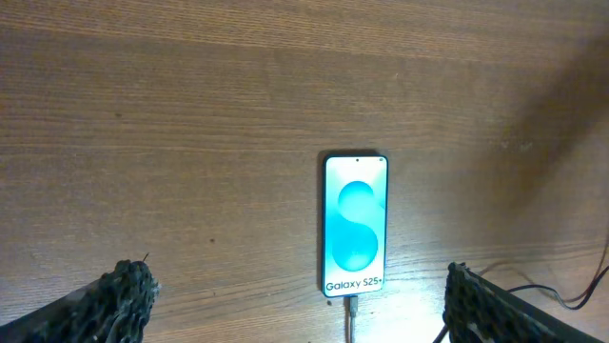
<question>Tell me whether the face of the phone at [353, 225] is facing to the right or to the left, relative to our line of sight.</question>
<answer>right</answer>
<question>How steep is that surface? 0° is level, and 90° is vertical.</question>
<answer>2 deg</answer>
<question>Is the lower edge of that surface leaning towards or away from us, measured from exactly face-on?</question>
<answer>away</answer>
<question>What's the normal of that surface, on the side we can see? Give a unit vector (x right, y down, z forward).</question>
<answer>[0.24, 0.09, -0.97]</answer>
